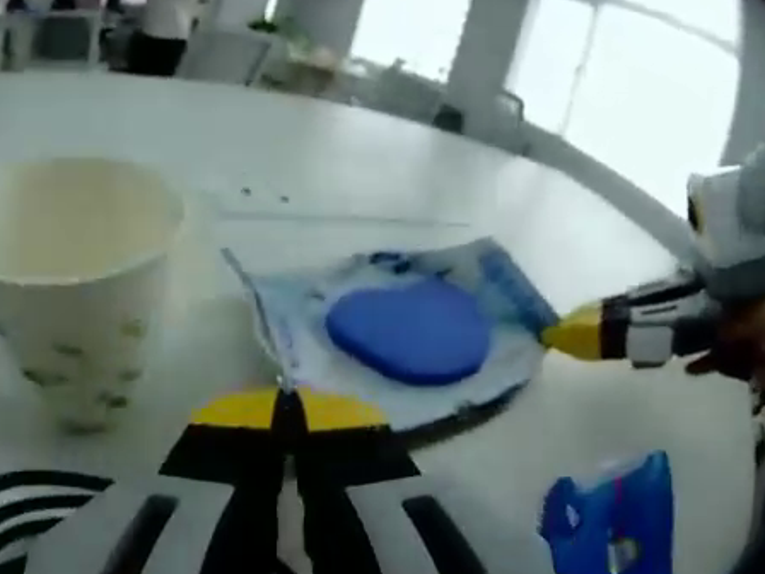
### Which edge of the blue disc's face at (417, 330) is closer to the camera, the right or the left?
left

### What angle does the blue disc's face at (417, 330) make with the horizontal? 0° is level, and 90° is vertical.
2°

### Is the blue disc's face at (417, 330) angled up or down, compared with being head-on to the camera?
up

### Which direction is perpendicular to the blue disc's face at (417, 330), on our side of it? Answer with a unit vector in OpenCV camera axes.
(0.35, -0.79, -0.51)

